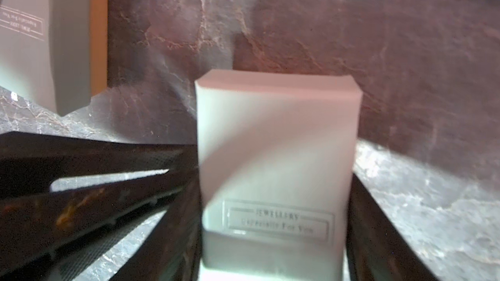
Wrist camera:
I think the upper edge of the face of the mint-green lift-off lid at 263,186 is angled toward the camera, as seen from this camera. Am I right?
yes

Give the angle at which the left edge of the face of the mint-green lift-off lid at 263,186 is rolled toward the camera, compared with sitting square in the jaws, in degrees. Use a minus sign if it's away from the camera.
-6

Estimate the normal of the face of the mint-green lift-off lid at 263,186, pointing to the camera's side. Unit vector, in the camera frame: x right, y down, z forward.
(-0.17, 0.42, -0.89)

